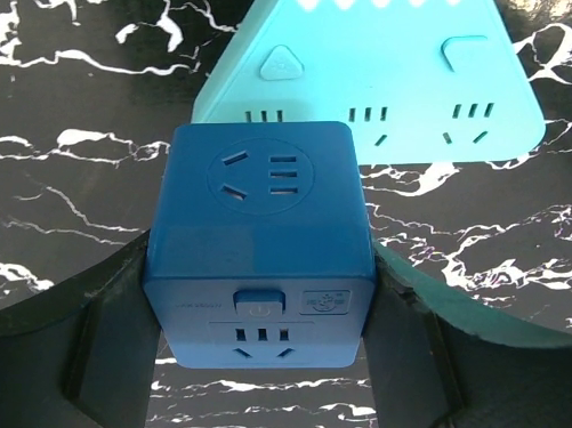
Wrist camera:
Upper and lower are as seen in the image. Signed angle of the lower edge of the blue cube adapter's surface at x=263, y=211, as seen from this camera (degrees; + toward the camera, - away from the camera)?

34

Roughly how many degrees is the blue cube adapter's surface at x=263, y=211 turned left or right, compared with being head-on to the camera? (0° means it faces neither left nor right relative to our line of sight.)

left by 3 deg

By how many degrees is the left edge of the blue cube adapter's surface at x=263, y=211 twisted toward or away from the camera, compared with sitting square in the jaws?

away from the camera by 2 deg

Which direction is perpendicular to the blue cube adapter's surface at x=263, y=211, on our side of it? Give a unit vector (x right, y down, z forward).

x=0.00, y=-0.55, z=-0.83

